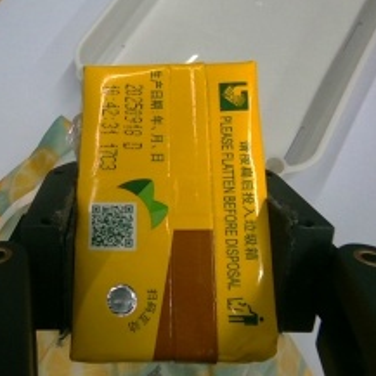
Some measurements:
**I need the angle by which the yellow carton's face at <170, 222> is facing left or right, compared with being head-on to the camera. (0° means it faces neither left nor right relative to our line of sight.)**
Right by 5°

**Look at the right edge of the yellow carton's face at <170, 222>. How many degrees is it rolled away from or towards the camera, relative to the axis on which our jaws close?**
Towards by 2°

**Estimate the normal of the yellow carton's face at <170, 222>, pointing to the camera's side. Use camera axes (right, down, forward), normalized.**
(0.12, -0.19, -0.97)

